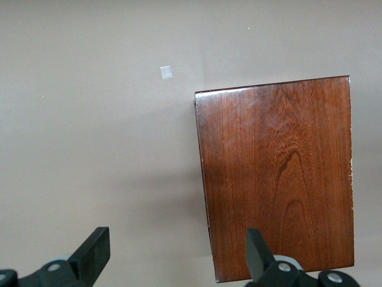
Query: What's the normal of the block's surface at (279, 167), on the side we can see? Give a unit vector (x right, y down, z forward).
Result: x=0.01, y=0.12, z=-0.99
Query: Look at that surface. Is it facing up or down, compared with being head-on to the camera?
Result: down
